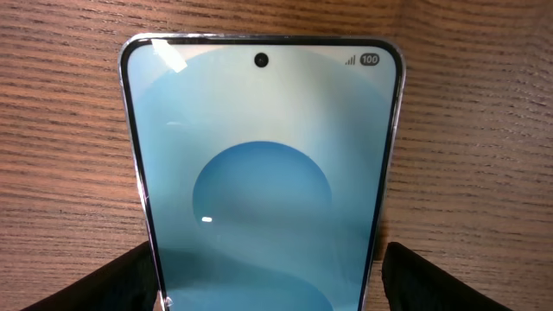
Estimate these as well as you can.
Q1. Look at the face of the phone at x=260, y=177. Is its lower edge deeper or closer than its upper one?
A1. Deeper

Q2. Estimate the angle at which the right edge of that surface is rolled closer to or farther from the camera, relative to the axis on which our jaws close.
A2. Farther from the camera by 2°

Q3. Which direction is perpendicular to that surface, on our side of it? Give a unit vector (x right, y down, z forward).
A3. [0.02, 0.34, -0.94]

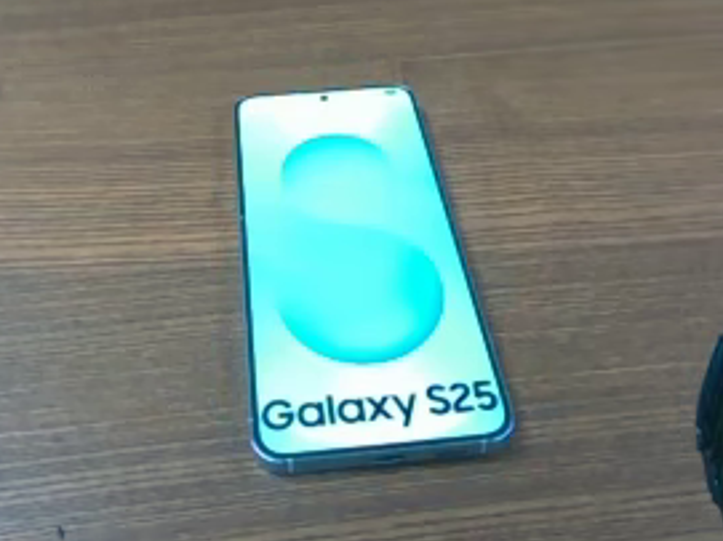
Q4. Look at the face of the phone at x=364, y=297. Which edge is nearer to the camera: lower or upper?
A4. The lower edge

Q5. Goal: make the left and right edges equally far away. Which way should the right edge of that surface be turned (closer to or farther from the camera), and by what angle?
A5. Turn it closer to the camera by 2°

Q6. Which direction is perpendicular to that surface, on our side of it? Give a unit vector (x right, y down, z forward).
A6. [0.03, -0.62, -0.78]

